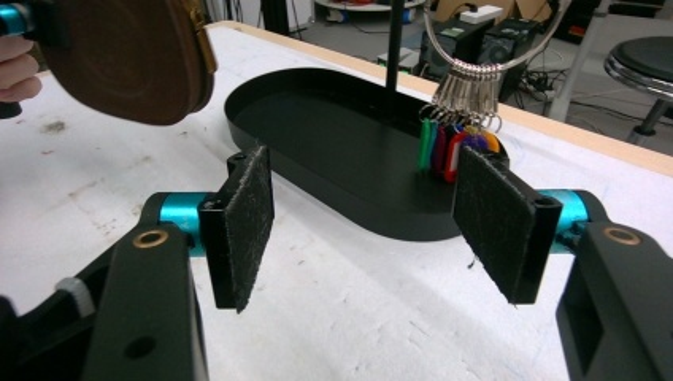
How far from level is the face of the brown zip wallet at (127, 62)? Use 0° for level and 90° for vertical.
84 degrees
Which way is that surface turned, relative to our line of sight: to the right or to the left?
Left
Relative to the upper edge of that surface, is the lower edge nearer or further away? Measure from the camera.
Further away
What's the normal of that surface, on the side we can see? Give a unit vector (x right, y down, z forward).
x=-0.28, y=0.56, z=-0.78
